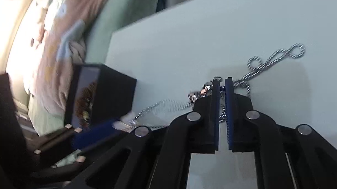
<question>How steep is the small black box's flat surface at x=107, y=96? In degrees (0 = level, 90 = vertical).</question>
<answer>88°</answer>
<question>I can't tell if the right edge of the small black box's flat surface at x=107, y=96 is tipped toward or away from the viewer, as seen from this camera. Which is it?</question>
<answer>Away from the viewer</answer>
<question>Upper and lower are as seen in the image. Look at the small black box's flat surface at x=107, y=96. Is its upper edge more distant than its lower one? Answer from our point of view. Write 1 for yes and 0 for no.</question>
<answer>0</answer>
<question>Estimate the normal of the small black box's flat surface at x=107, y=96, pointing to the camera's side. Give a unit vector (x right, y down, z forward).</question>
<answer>x=0.77, y=0.08, z=-0.64</answer>
